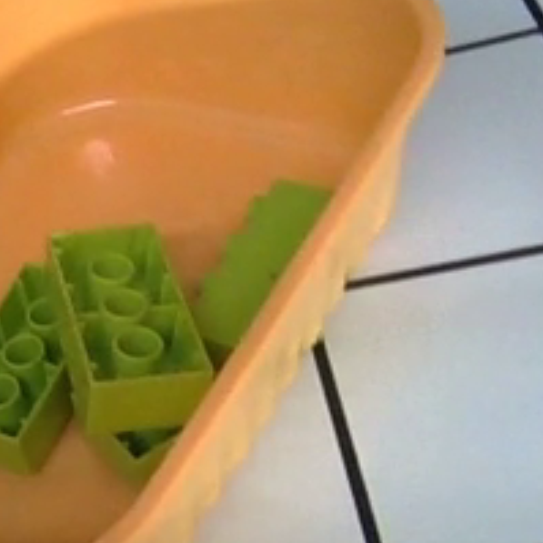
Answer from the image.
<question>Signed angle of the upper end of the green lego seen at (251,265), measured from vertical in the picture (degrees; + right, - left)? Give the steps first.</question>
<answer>Ends: upper (306,177); lower (198,349)
Result: 32</answer>
